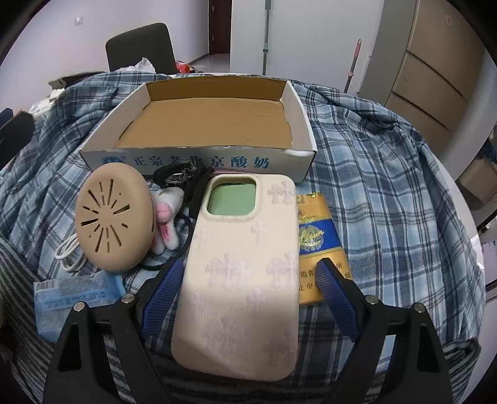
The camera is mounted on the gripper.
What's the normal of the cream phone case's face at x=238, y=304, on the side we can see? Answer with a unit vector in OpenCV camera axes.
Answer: (-0.07, -0.66, -0.75)
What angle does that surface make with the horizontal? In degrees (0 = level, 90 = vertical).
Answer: 11 degrees.
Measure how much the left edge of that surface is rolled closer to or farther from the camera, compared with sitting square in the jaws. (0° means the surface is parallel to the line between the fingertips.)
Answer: Farther by 5 degrees.
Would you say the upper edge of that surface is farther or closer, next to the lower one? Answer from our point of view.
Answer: Farther.
